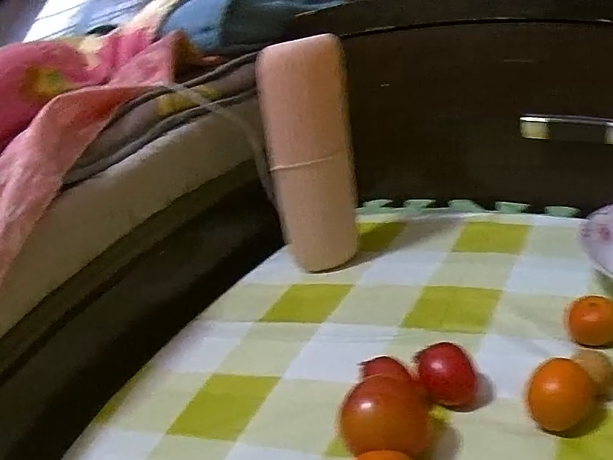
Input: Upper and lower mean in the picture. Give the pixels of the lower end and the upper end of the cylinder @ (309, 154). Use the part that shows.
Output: (326, 272) and (299, 38)
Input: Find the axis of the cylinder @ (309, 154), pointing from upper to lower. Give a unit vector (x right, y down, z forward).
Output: [0.19, 0.93, 0.33]
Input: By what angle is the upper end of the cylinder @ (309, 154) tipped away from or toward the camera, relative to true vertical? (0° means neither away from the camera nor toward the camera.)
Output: 0 degrees
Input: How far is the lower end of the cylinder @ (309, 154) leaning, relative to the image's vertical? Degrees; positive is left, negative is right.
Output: -6
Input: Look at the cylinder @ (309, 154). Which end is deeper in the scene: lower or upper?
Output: Lower
